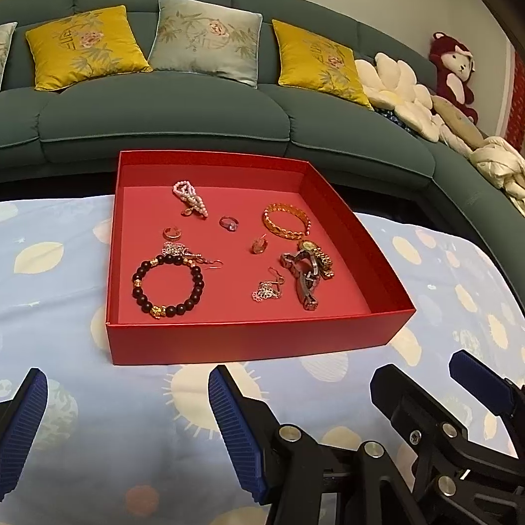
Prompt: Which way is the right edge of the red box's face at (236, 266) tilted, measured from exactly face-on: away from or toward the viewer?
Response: away

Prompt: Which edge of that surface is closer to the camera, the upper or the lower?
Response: lower

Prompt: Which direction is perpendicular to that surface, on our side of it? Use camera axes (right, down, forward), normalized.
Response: (0.27, -0.72, -0.64)

